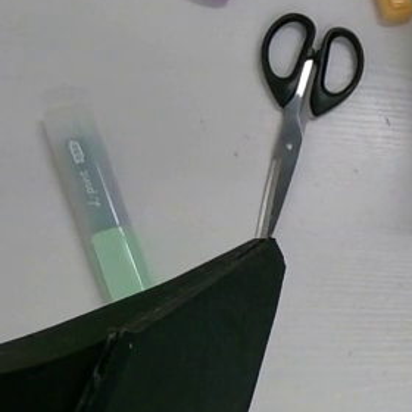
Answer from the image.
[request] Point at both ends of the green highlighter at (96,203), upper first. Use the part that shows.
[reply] (65,105) and (126,297)
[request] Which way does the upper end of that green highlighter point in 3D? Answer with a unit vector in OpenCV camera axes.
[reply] (-0.29, -0.94, 0.19)
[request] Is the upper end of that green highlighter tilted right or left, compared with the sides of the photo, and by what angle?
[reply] left by 18 degrees
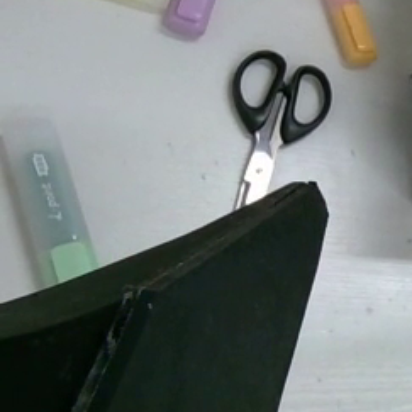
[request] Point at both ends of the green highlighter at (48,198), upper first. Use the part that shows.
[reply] (27,115) and (68,280)
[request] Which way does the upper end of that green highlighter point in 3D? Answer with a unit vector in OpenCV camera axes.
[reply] (-0.28, -0.91, 0.31)
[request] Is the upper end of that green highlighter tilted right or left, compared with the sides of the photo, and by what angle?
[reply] left by 14 degrees
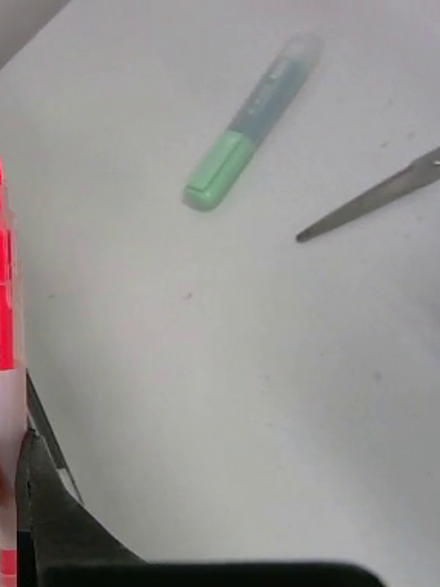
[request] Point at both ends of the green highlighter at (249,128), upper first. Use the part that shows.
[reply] (315,35) and (193,208)
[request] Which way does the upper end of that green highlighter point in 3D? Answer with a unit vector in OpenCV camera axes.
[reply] (0.54, -0.80, 0.25)
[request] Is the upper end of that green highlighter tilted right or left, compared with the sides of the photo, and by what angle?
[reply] right by 35 degrees
